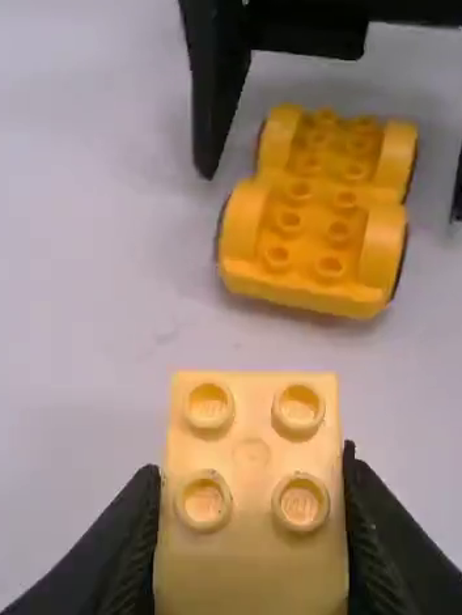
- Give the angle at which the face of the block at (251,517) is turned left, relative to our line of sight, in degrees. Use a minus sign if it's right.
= 1
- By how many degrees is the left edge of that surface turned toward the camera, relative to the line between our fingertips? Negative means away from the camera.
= -1
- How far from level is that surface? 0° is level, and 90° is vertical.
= 14°
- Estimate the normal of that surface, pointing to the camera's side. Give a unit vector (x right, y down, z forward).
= (-0.06, -0.40, -0.91)
